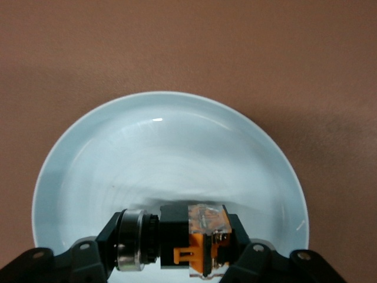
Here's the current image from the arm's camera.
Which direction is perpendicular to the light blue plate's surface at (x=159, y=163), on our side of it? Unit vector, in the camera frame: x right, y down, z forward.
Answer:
x=-0.10, y=0.17, z=-0.98
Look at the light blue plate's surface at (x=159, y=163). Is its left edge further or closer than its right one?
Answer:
Further.
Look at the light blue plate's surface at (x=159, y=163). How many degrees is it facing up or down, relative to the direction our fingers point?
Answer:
Down by 5°.
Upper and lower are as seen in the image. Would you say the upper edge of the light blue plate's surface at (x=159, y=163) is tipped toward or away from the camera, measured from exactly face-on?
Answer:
Toward the camera.
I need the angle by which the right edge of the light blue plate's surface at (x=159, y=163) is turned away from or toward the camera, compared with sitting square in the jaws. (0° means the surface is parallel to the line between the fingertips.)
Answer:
Toward the camera by 5°.
